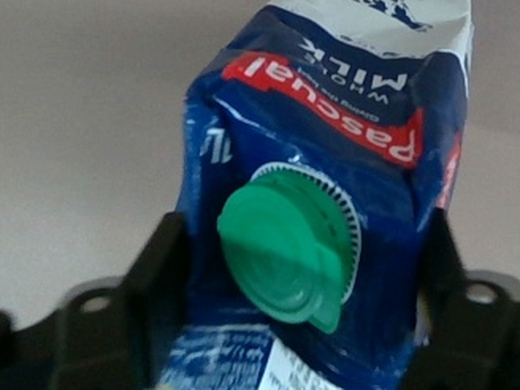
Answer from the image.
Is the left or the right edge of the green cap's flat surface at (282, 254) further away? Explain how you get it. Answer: Normal (right, down, forward): x=-0.53, y=0.38, z=-0.76
Result: The left edge
